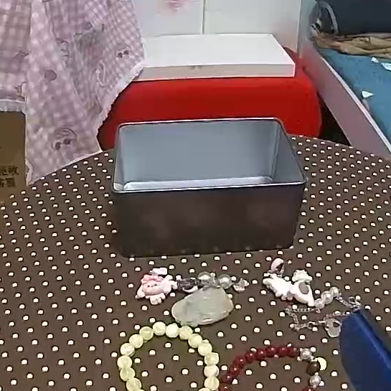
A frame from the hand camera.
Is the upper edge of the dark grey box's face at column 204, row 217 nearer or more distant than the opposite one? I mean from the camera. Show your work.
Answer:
Normal (right, down, forward): x=0.08, y=0.63, z=-0.77
Result: nearer
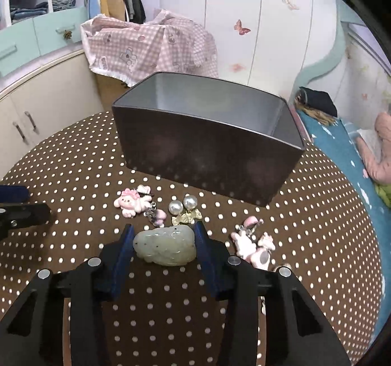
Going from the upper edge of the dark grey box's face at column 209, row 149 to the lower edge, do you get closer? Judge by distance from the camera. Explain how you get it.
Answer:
Normal (right, down, forward): x=-0.26, y=0.72, z=-0.64
Result: no
